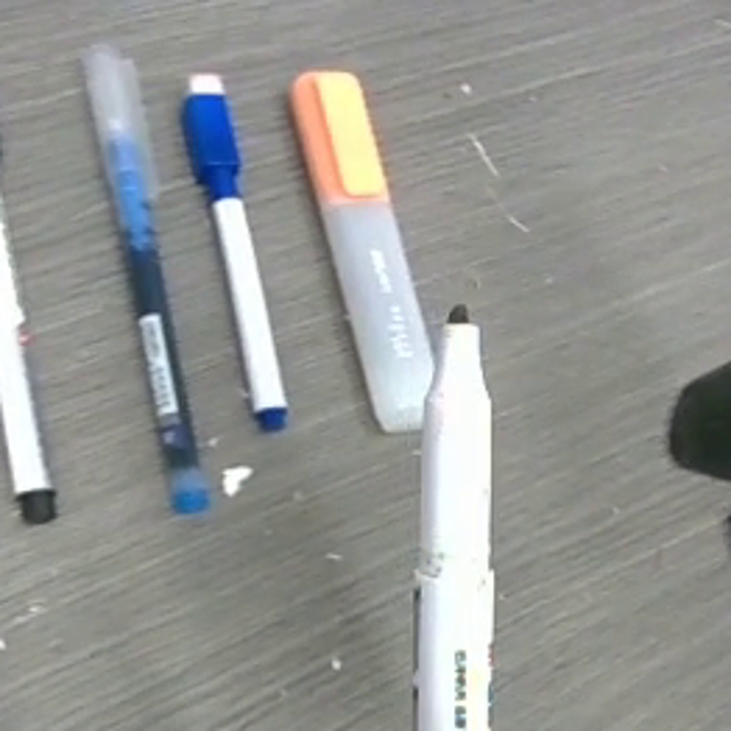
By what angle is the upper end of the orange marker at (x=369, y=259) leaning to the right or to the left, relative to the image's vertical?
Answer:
15 degrees left
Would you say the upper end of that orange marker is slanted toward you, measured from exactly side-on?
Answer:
no
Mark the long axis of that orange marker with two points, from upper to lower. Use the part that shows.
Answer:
(x=317, y=70) and (x=416, y=429)
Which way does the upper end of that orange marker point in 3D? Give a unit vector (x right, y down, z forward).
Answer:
x=-0.25, y=-0.93, z=0.27
